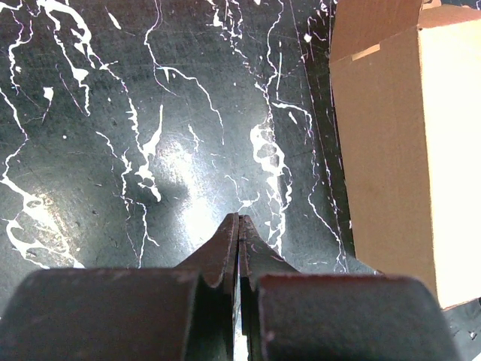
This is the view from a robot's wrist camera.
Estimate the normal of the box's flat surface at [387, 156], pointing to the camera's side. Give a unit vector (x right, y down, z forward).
x=-0.94, y=0.24, z=-0.24
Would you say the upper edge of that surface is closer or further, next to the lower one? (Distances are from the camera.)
closer
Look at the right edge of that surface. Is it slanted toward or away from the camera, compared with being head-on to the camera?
toward
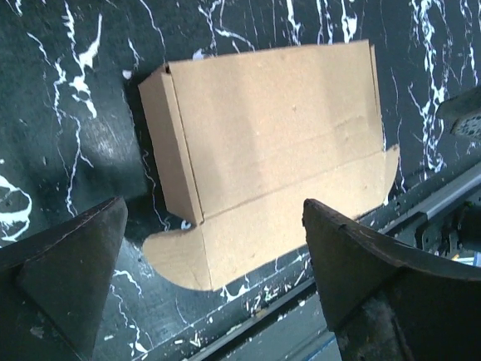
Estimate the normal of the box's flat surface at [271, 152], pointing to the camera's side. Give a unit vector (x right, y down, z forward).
x=0.54, y=0.12, z=-0.83
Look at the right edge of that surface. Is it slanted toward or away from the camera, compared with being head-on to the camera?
away
